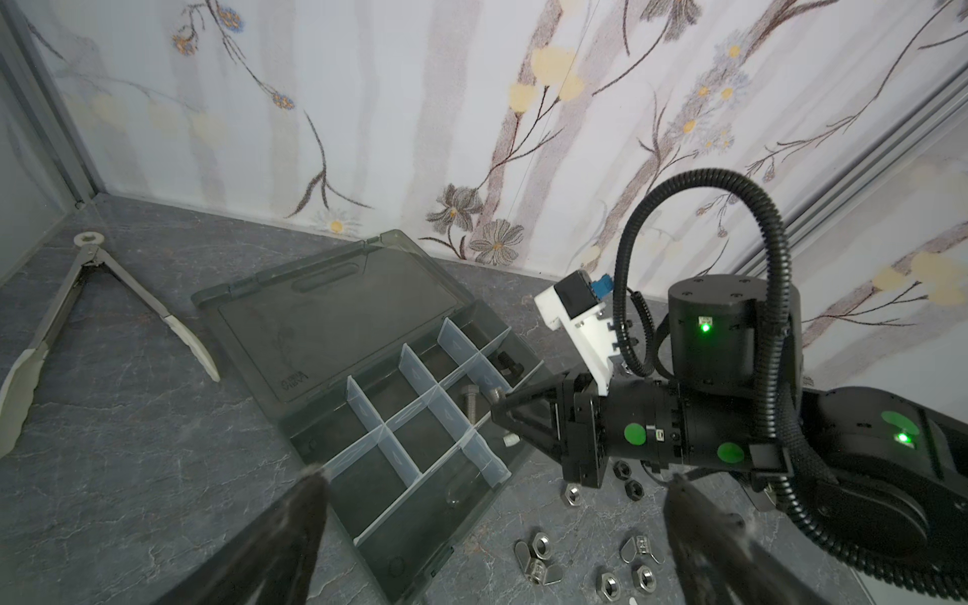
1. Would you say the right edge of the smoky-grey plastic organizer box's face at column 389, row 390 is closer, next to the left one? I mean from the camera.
No
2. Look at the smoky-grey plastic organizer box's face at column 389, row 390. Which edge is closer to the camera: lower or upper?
Lower
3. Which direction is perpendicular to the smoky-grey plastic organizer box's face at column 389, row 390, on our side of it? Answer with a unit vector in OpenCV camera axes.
(0.36, -0.63, -0.69)
